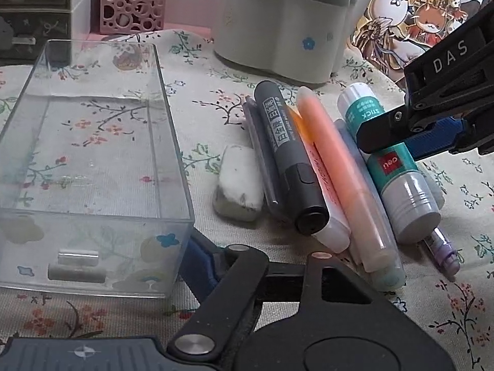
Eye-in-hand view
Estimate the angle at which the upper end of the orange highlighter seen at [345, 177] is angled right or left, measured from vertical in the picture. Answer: 24° left
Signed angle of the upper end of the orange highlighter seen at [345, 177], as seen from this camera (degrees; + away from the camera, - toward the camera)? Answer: 44
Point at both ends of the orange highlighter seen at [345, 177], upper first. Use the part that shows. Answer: [299, 88] and [381, 269]
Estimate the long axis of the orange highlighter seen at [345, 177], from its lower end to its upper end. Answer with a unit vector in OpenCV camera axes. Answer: x=-0.16, y=-0.69, z=0.70
